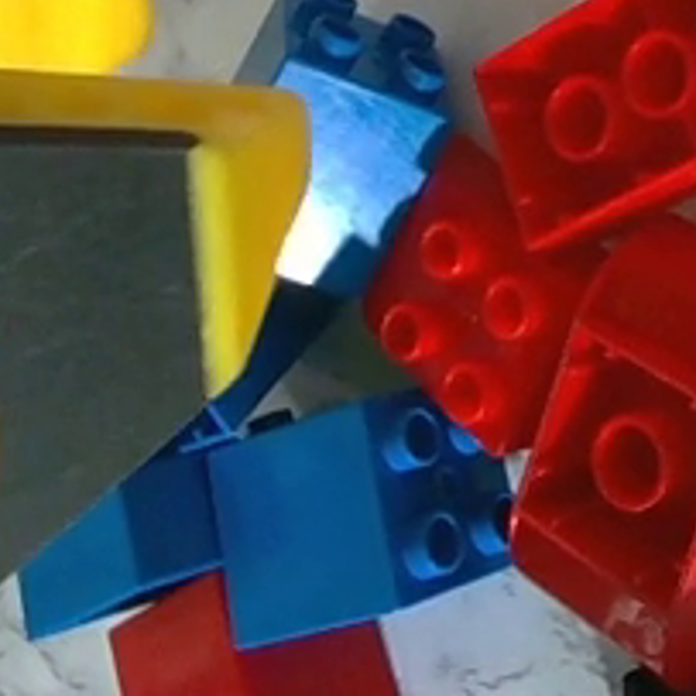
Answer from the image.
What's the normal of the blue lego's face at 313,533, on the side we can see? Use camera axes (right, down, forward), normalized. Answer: [-0.70, 0.07, -0.71]
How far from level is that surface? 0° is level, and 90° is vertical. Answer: 1°.
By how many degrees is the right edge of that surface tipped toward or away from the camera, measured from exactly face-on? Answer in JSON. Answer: {"direction": "toward", "degrees": 46}
